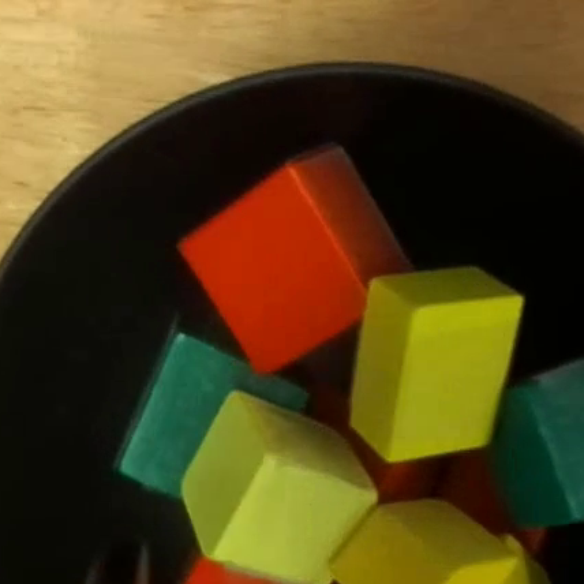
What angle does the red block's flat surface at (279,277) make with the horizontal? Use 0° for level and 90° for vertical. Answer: 20°
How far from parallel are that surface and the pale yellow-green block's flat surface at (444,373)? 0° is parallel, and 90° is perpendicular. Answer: 41°
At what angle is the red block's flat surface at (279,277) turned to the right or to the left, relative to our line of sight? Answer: Left by 18°
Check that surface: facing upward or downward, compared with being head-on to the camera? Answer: Down
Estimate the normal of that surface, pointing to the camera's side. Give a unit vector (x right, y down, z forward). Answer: [-0.29, 0.30, -0.91]
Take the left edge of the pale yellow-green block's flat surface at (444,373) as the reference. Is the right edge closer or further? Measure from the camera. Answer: Further
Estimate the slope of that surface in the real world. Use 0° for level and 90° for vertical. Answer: 32°
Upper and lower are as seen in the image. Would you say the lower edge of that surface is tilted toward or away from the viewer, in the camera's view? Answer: Away
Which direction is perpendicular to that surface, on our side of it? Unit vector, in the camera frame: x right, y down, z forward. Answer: [0.40, 0.37, -0.84]
